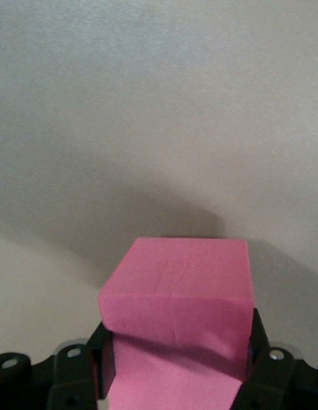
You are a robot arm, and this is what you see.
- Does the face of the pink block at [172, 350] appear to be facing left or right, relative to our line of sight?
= Left.
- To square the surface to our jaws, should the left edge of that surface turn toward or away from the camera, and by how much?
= Turn it toward the camera by 4 degrees.
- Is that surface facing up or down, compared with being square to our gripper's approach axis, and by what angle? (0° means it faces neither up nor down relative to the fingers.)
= Down by 12 degrees.
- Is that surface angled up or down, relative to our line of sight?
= Down.
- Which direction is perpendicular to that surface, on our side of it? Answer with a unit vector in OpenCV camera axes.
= x=-0.19, y=0.29, z=-0.94
